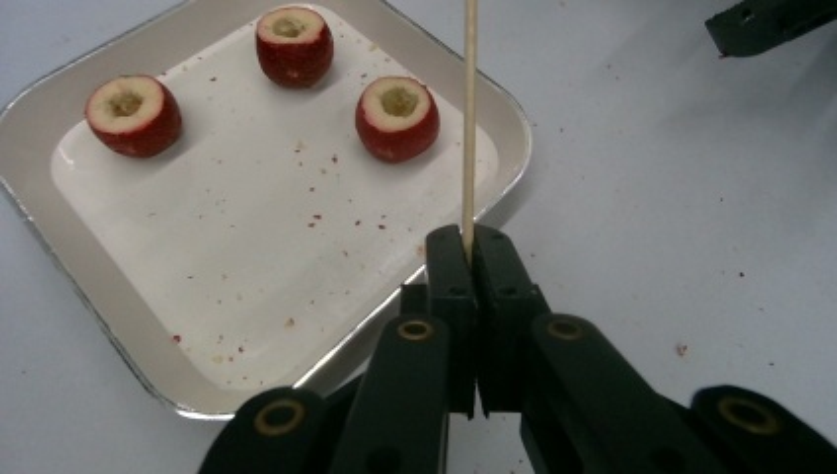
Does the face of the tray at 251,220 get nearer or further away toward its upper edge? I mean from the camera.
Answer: Further away.
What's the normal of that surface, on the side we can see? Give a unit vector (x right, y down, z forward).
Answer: [0.03, -0.40, -0.92]
